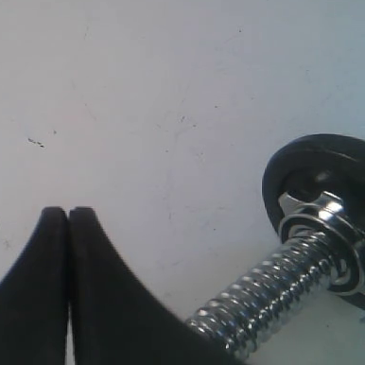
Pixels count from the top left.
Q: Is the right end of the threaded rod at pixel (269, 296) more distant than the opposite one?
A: yes
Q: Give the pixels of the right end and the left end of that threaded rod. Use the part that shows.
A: (332, 240) and (208, 350)
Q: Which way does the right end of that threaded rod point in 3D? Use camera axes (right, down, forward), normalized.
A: [0.70, -0.48, 0.53]
